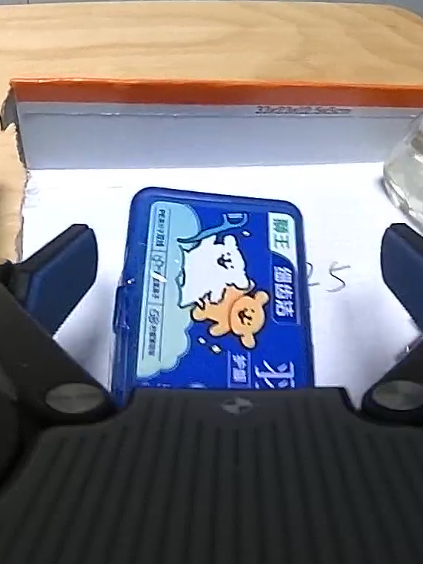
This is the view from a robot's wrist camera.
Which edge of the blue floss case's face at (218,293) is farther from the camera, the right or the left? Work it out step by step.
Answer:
Normal (right, down, forward): x=0.14, y=-0.39, z=-0.91
Result: Right
